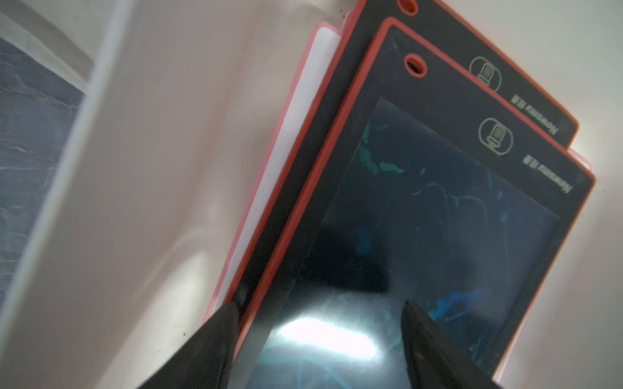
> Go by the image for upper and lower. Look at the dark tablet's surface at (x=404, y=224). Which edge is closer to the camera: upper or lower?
Upper
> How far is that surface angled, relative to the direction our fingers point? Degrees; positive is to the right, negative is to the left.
12
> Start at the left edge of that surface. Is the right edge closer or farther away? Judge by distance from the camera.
Farther away
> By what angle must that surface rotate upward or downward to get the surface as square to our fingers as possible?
Turn it down by 19°
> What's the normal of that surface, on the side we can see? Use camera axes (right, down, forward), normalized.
x=0.18, y=0.14, z=-0.97
